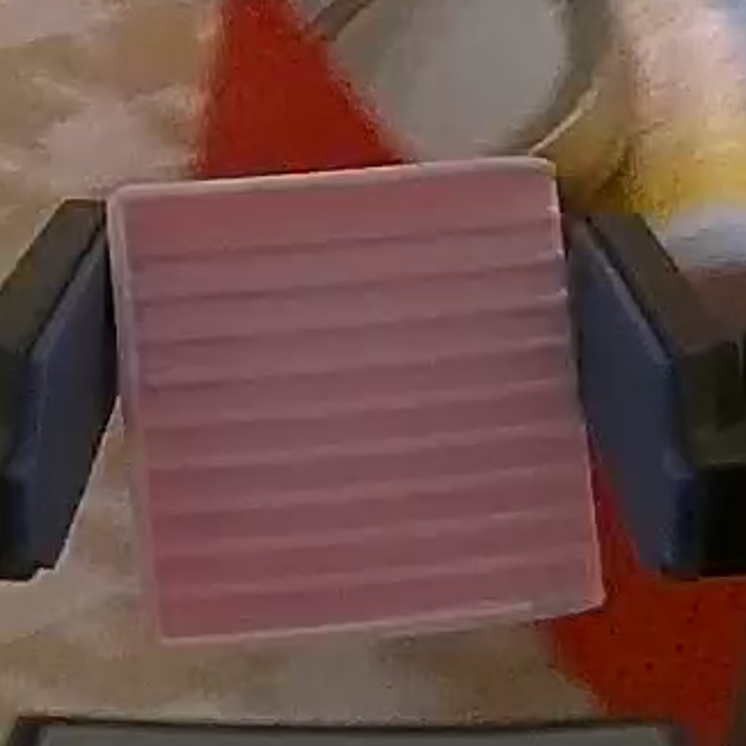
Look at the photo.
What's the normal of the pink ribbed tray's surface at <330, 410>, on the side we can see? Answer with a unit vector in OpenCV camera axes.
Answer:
x=0.00, y=0.01, z=-1.00
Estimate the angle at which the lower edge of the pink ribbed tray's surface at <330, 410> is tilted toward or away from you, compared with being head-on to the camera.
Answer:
2 degrees away from me
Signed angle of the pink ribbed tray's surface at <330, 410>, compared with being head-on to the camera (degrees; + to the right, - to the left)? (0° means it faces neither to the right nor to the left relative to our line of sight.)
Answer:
-2
